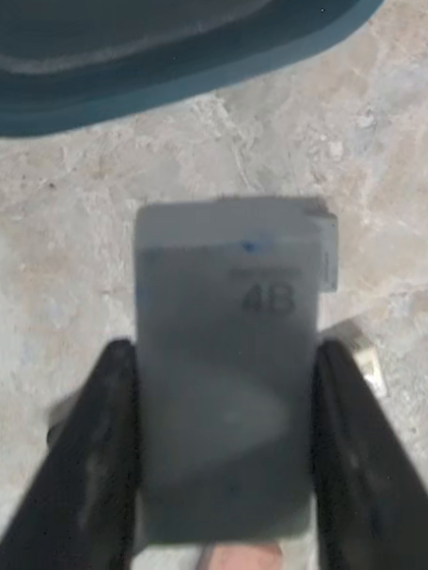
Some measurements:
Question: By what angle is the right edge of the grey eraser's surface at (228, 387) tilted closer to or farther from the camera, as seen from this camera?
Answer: 3° farther from the camera

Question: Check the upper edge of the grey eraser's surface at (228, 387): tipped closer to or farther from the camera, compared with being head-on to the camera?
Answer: Closer to the camera

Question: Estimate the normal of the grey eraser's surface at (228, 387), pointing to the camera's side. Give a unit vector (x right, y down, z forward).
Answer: (0.03, 0.47, -0.88)

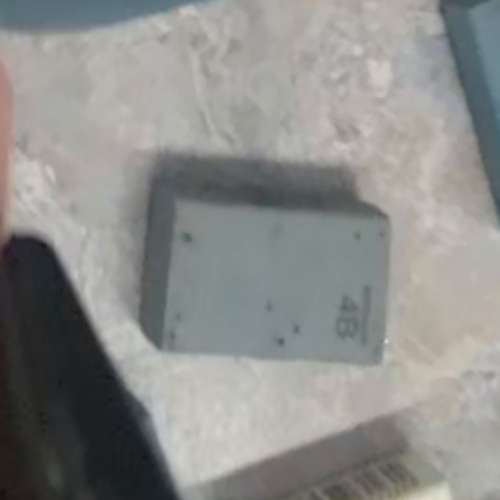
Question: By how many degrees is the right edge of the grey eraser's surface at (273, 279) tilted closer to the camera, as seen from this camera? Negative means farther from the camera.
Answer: -31

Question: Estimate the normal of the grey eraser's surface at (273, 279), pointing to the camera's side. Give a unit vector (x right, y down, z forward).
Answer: (0.48, 0.30, -0.83)

